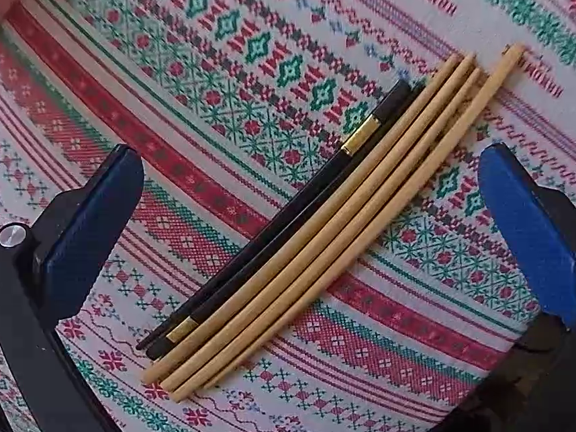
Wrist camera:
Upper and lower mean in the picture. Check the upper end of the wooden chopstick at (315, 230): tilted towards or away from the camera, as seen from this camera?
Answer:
Towards.
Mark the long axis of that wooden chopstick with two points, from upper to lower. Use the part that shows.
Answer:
(467, 52) and (144, 382)
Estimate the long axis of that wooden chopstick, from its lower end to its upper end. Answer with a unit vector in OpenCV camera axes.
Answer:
(0.67, -0.72, -0.21)
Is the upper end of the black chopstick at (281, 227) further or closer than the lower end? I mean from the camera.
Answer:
Closer.
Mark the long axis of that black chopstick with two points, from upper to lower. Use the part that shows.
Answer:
(409, 84) and (144, 355)
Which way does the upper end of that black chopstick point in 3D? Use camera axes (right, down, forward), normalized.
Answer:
(0.66, -0.72, -0.21)
